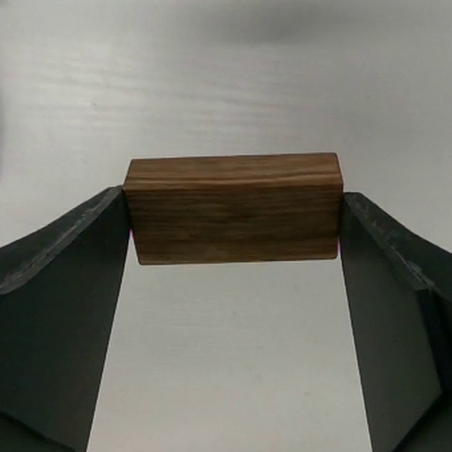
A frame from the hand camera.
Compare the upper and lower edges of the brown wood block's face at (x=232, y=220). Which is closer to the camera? Upper
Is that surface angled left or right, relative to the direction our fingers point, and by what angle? 1° left
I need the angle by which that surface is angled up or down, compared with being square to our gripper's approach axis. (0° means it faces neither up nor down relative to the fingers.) 25° up
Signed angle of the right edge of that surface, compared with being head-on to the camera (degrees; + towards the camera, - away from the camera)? 4
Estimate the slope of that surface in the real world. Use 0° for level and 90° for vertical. 4°
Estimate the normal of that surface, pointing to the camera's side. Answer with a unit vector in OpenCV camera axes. [-0.07, 0.57, -0.82]
